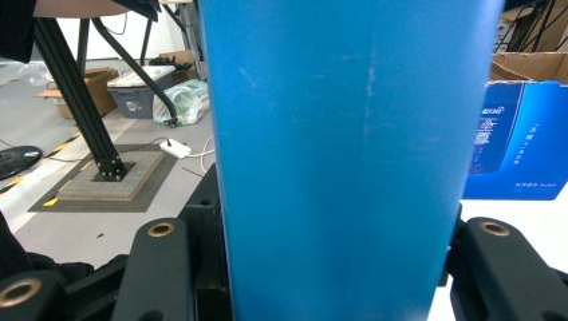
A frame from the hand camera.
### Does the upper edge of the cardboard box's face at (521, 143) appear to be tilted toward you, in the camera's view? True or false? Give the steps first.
Normal (right, down, forward): x=-0.08, y=0.59, z=-0.81
Result: True

